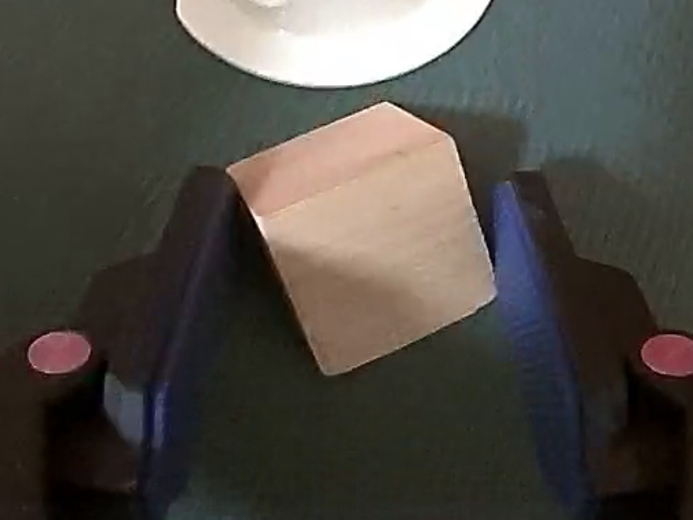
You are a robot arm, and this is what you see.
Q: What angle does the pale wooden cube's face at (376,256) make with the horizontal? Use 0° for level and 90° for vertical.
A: 46 deg
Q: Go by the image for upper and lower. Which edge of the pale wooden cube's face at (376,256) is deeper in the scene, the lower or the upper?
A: The lower edge
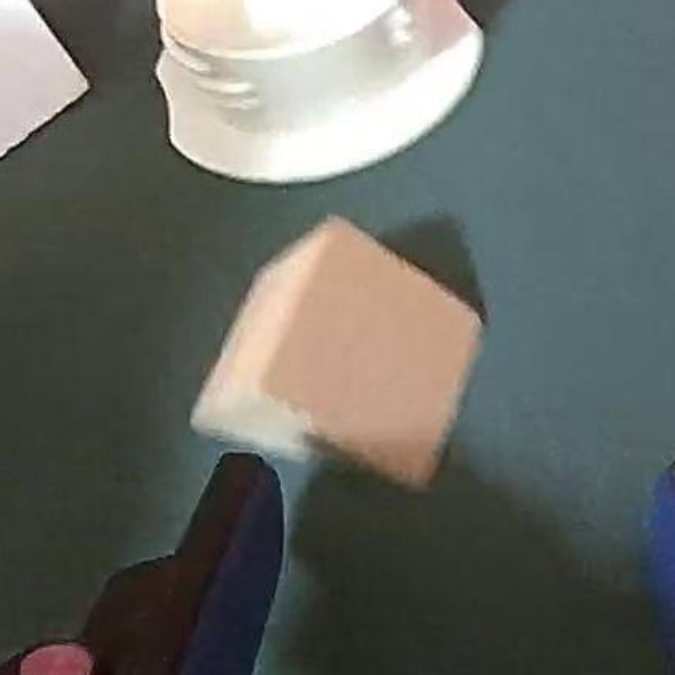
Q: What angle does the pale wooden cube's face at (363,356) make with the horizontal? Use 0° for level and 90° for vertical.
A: 49 deg
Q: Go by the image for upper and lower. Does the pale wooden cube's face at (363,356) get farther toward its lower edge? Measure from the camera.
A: No
